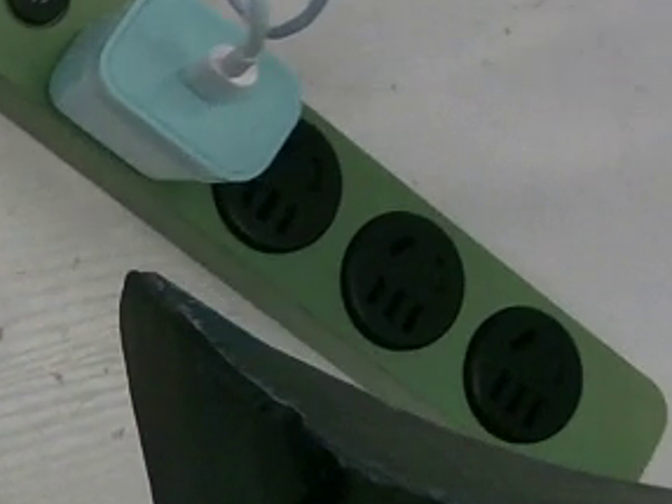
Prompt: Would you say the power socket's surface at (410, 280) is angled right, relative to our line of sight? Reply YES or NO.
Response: YES

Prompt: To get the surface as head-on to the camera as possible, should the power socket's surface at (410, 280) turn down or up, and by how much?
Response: turn it up by 4°

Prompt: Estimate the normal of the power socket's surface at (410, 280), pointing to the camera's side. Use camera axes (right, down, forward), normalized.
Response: x=0.55, y=0.03, z=-0.83

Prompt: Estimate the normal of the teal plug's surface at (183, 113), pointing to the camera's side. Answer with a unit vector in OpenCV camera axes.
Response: x=0.51, y=0.01, z=-0.86

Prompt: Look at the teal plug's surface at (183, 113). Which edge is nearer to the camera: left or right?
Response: left

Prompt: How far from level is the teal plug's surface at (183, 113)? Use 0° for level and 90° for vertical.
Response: 5°

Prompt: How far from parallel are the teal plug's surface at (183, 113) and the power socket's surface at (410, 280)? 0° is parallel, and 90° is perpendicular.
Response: 3°

